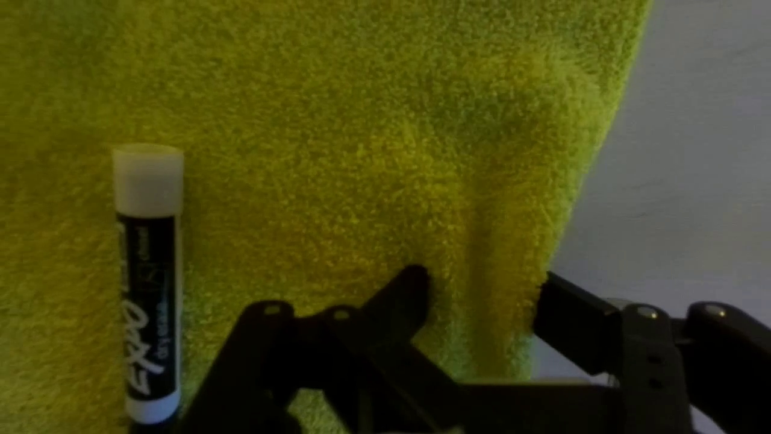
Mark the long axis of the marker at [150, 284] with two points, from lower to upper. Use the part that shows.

[157, 433] and [143, 143]

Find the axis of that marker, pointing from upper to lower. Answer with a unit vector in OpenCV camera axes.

x=-0.12, y=0.95, z=0.30

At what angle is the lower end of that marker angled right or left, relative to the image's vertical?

Right by 3°

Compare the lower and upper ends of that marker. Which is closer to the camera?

The upper end

